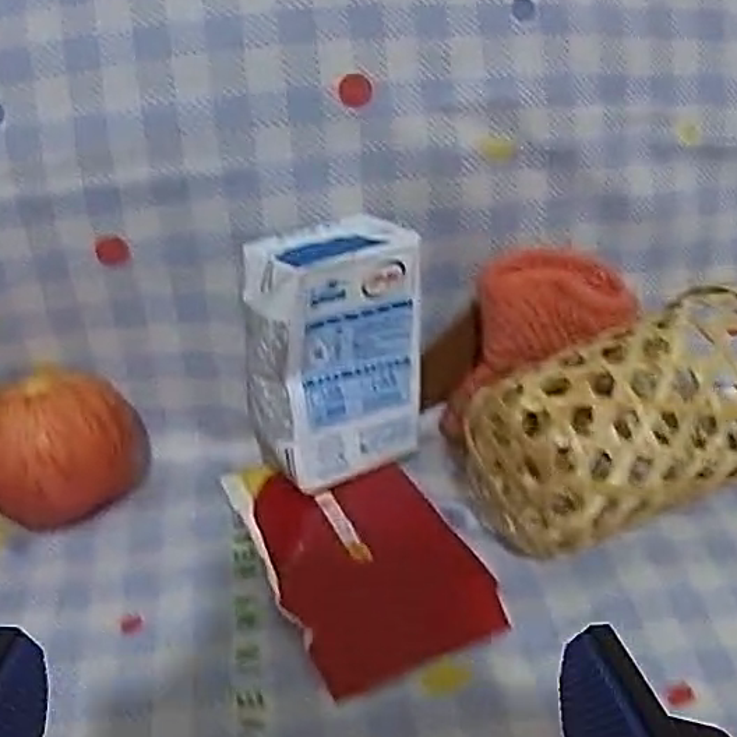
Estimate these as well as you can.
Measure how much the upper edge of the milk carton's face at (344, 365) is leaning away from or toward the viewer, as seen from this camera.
toward by 22°
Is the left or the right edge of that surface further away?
right
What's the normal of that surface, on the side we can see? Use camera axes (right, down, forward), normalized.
(0.49, 0.34, -0.80)
